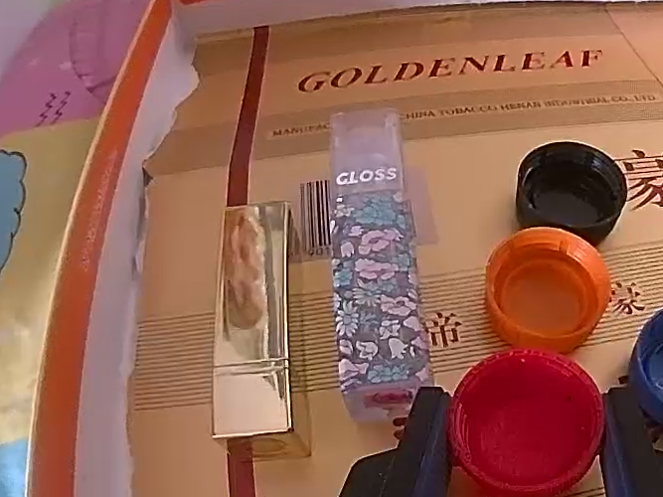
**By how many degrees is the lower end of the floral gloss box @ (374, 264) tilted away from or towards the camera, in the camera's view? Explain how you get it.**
Ends: lower (391, 420); upper (365, 108)
Axis, upper to lower (right, down, forward): (0.03, 0.83, -0.56)
Result: 35 degrees towards the camera

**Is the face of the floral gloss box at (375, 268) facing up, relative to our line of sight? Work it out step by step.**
Normal (right, down, forward): (-0.14, -0.55, -0.82)
Result: yes

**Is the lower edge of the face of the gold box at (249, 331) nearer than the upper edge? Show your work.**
Normal (right, down, forward): (-0.13, -0.57, -0.81)
Result: yes

